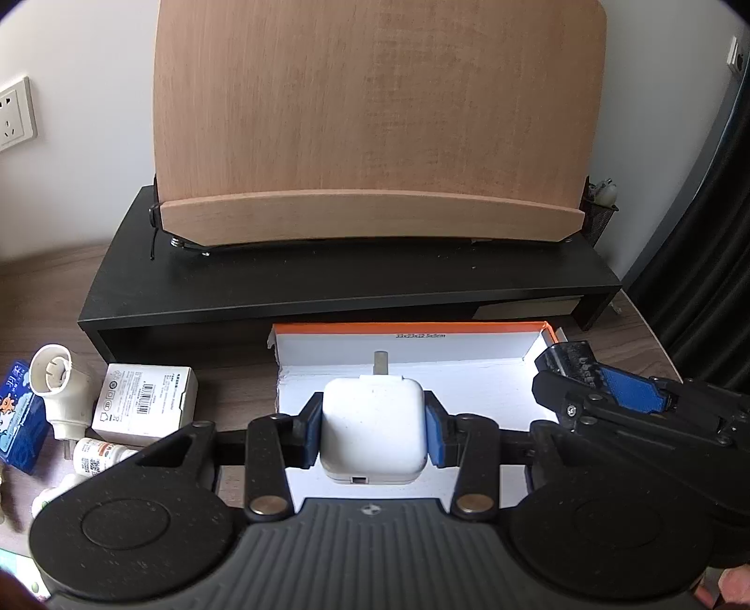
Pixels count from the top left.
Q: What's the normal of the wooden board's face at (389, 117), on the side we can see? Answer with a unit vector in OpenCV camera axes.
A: (0.25, 0.52, -0.82)
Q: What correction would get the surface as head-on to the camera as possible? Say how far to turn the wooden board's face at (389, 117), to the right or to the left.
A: Turn it to the left by 17°
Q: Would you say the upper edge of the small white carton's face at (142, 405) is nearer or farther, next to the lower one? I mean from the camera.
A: Farther
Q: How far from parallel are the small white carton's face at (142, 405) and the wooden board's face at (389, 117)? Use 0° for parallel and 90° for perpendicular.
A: 74°
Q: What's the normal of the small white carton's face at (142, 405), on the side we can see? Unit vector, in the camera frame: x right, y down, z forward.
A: (0.15, -0.68, -0.72)
